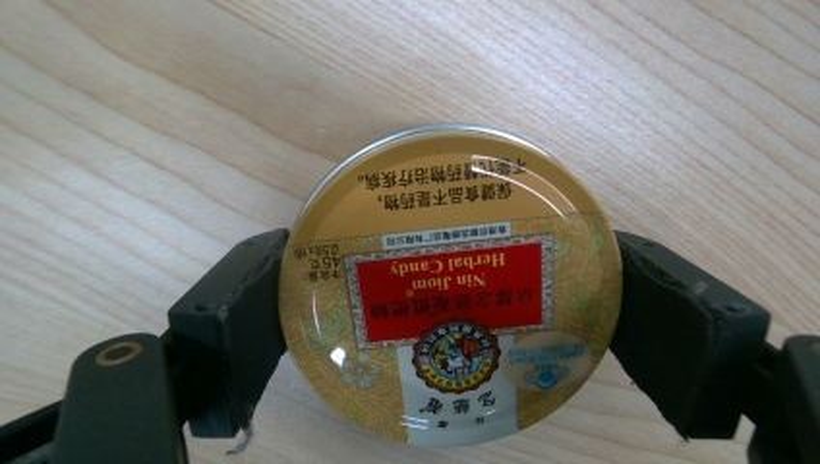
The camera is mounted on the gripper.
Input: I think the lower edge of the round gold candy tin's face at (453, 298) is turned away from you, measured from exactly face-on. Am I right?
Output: Yes.
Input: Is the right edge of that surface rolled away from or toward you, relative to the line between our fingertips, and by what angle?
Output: 2° away from me.
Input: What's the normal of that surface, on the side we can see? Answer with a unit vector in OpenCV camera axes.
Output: [0.04, 0.29, -0.96]
